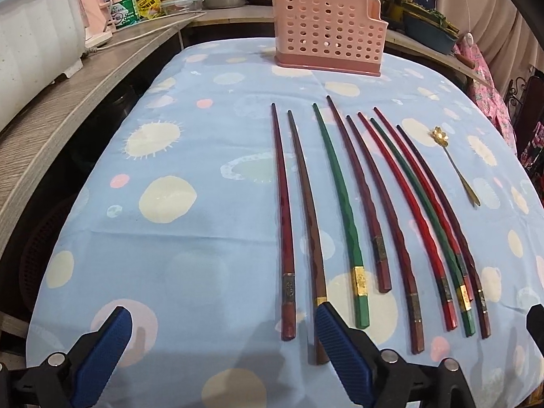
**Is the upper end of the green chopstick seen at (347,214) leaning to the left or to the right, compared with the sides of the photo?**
left

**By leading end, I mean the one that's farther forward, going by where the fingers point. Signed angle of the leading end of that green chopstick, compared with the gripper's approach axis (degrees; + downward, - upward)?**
-44

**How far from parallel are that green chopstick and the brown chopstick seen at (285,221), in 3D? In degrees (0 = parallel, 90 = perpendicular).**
1°

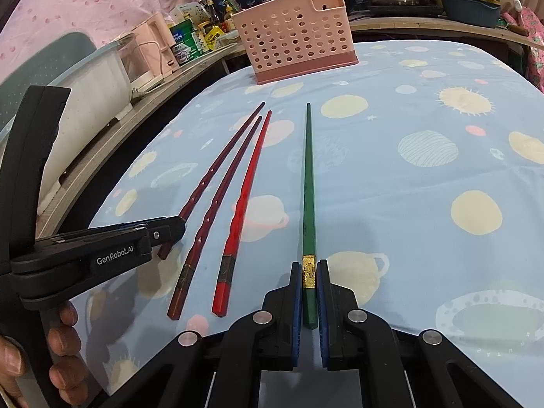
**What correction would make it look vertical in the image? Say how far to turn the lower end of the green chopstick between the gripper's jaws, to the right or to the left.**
0°

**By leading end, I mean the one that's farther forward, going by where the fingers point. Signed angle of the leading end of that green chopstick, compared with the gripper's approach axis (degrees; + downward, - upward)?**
-31

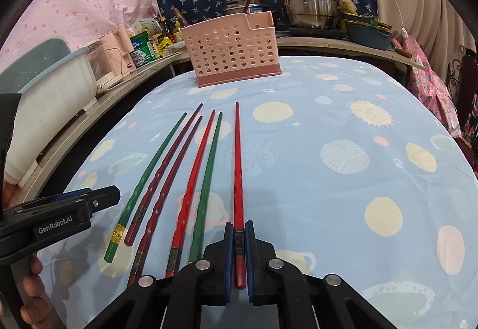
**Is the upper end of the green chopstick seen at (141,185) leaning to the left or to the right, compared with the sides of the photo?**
right

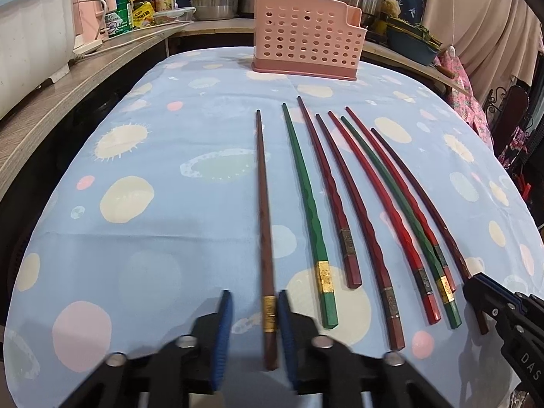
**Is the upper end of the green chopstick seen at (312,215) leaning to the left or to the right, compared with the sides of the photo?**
left

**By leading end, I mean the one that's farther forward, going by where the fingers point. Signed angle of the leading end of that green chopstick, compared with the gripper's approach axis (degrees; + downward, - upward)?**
-42

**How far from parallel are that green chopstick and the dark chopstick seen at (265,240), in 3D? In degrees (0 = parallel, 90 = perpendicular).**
1°

